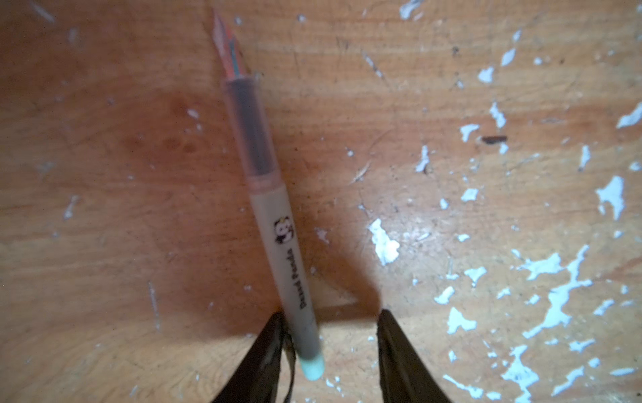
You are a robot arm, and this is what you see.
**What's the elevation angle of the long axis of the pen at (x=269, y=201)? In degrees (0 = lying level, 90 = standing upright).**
4 deg.

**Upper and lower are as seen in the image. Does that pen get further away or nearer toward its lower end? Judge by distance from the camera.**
Further away.

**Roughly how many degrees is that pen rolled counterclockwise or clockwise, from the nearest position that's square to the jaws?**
Counterclockwise by 12 deg.

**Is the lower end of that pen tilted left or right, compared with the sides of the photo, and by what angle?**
Right by 15 deg.

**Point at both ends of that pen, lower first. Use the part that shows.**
(x=318, y=378) and (x=217, y=12)

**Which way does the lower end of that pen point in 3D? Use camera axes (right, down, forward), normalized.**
(0.22, 0.94, 0.27)

